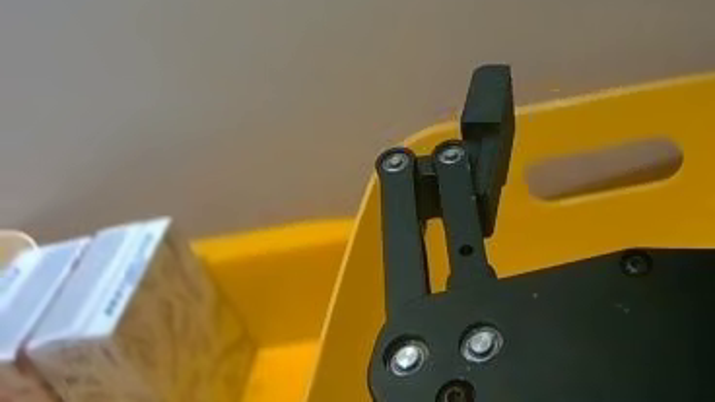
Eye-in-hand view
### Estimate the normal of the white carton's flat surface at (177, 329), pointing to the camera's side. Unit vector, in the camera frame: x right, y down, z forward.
x=0.93, y=-0.15, z=-0.35

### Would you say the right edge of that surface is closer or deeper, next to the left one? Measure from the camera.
deeper

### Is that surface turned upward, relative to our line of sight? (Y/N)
Y

